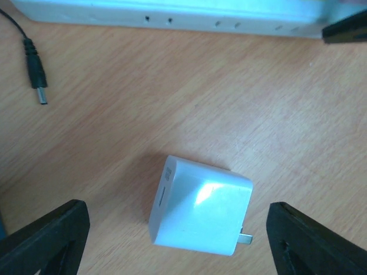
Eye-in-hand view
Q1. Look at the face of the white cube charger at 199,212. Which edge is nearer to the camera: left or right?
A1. the left edge

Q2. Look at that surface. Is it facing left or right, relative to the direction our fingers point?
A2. right

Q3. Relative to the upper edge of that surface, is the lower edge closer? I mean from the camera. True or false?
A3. false

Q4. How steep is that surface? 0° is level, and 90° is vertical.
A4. 1 degree

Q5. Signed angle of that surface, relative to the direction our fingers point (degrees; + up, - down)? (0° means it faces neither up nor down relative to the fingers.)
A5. 21

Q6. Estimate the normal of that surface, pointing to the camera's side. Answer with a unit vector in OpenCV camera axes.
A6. (0.25, 0.11, -0.96)

